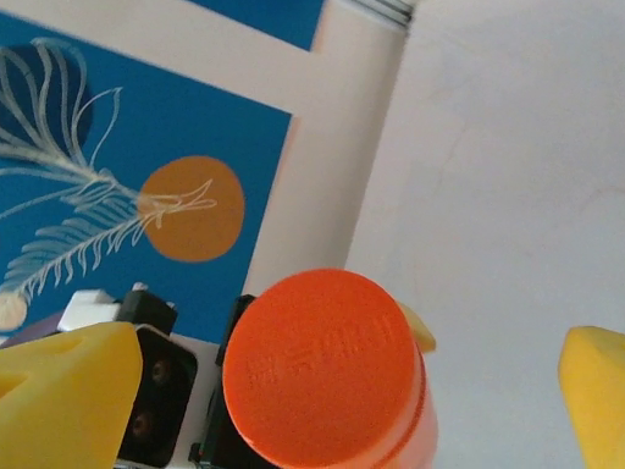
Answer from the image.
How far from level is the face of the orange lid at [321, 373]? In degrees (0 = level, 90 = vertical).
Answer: 52°
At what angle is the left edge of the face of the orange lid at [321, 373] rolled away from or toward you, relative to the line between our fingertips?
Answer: 7° away
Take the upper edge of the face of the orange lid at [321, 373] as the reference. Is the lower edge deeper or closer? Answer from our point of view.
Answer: closer
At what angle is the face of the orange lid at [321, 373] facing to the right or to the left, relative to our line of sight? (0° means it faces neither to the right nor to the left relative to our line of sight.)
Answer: 10° left
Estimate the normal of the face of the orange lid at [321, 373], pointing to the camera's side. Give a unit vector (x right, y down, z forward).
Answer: [-0.18, -0.48, -0.86]
